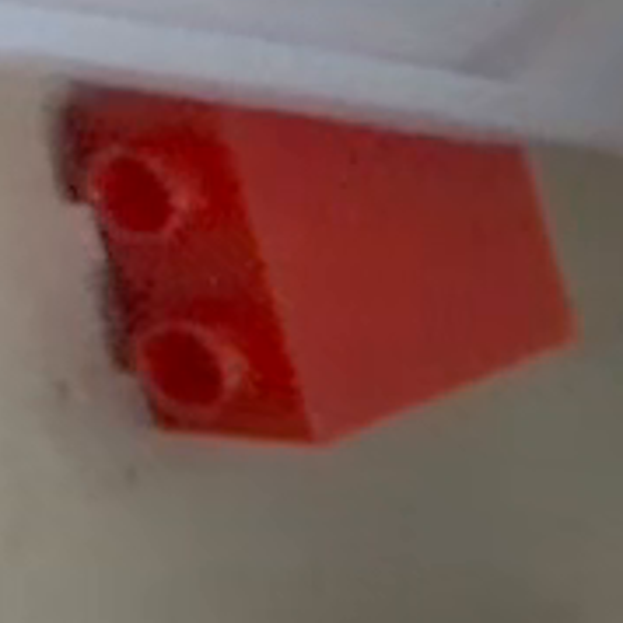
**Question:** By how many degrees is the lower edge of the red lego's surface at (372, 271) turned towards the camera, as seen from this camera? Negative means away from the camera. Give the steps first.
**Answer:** Normal (right, down, forward): (0.81, -0.03, -0.58)
Result: 5

